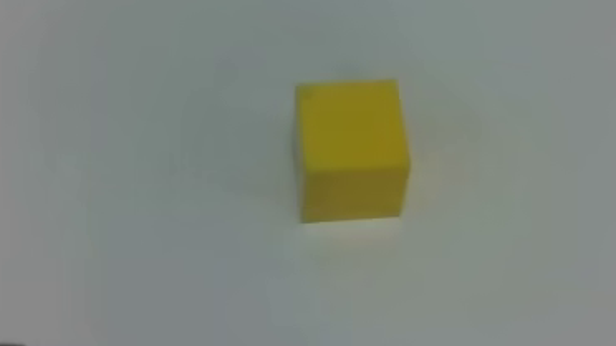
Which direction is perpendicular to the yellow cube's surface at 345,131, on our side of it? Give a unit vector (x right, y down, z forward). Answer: x=0.08, y=-0.51, z=-0.86
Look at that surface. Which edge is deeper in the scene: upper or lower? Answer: The upper edge
